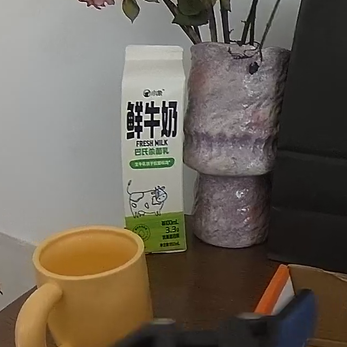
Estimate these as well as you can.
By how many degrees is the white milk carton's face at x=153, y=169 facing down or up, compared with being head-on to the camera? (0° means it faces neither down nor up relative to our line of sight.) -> 12° down
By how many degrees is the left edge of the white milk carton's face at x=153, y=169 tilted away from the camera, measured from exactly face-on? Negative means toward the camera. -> -4
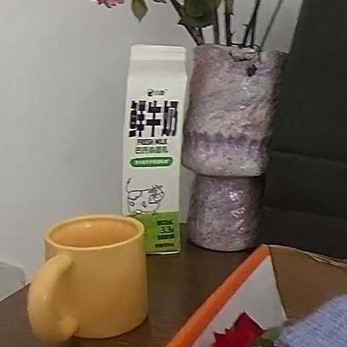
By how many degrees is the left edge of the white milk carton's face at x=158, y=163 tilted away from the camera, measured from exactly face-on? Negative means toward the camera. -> -6
